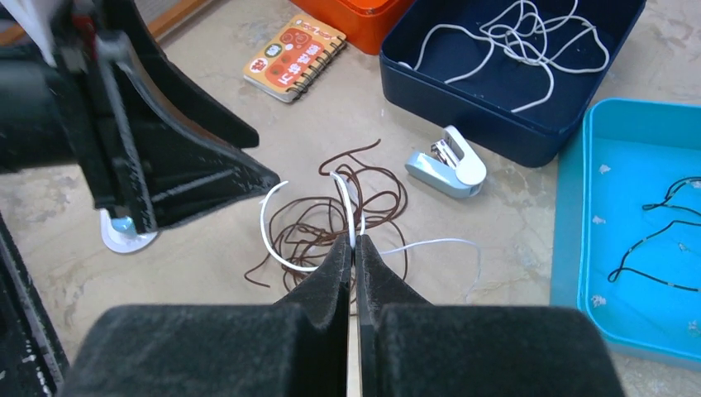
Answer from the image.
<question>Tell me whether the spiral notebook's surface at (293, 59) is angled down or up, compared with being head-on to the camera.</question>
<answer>Up</answer>
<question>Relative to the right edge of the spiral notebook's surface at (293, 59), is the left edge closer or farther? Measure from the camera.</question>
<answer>Farther</answer>
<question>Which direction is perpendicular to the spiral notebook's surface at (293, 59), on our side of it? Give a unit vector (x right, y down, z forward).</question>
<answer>(-0.19, -0.40, -0.89)</answer>
